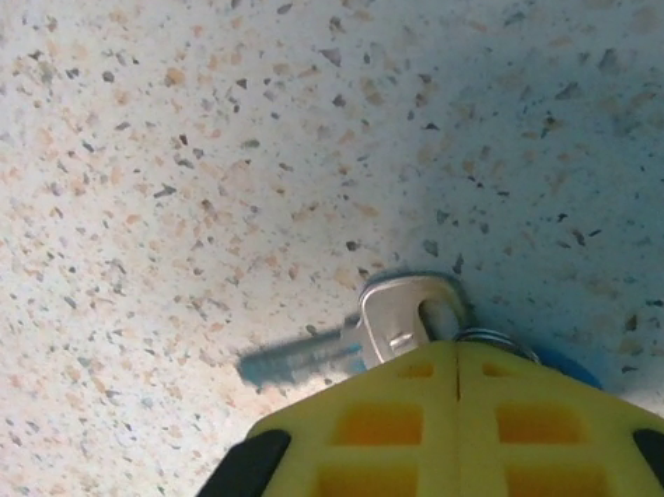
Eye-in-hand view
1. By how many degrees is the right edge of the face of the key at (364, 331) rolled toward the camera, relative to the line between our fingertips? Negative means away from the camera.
15
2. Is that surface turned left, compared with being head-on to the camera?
yep
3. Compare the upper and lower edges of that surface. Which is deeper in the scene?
the lower edge
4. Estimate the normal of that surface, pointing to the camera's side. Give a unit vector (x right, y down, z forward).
[-0.44, 0.44, -0.78]
